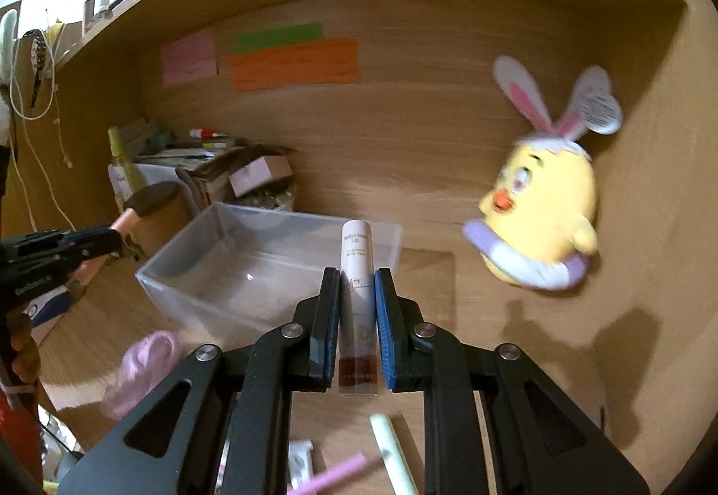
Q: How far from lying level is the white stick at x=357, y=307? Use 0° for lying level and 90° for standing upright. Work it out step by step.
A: Ends: lower x=356, y=393; upper x=357, y=220
Axis, upper to lower (right, down, forward): (0.00, 0.81, -0.59)
Up: (-0.04, -0.78, -0.63)
Result: 15 degrees
